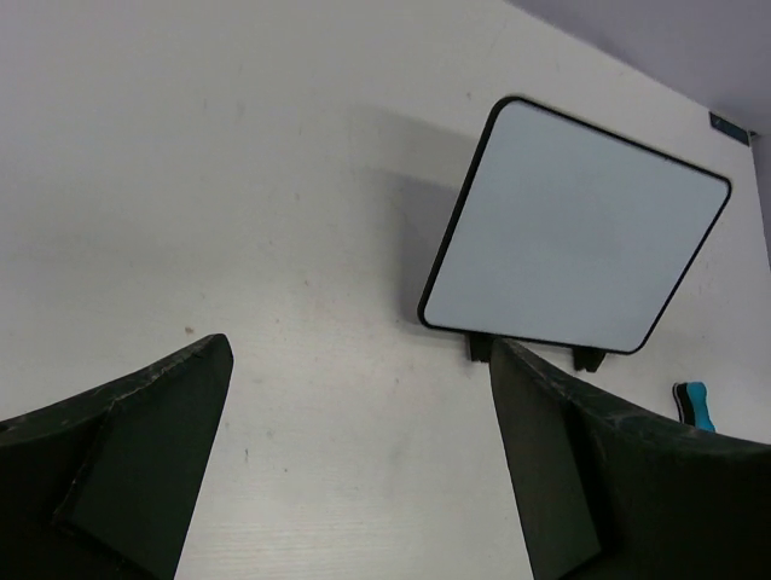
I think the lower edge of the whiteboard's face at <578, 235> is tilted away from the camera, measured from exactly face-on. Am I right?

yes

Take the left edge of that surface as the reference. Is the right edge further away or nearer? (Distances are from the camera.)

further away

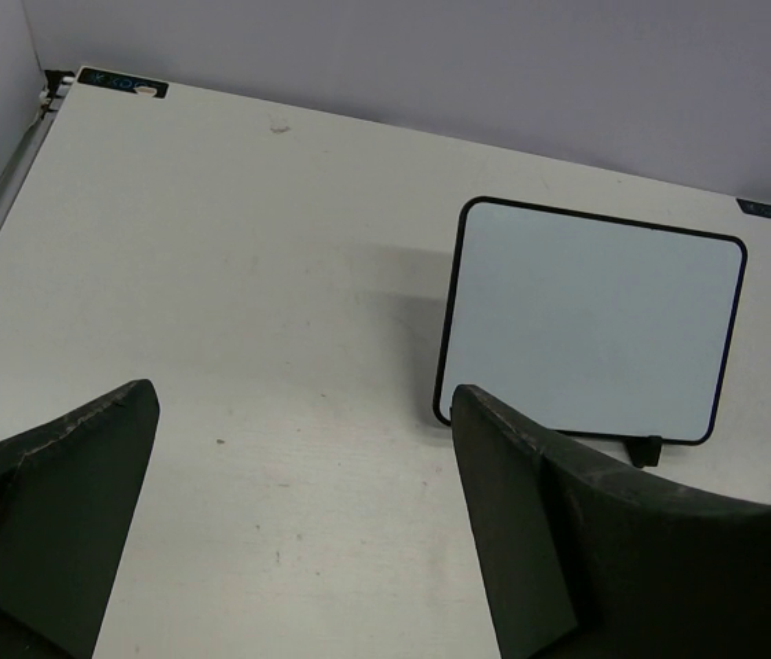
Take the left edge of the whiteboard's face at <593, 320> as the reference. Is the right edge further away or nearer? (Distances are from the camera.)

further away

